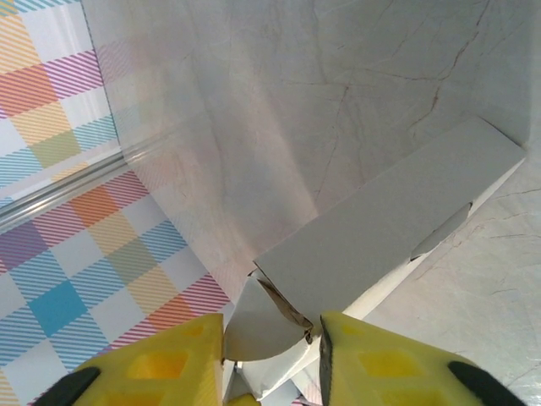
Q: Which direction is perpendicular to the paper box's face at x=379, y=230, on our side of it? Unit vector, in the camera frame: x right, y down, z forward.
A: (0.09, -0.55, -0.83)
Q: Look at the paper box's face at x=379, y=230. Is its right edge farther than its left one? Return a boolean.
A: True
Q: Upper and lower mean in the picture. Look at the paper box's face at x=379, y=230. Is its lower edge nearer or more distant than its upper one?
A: Nearer
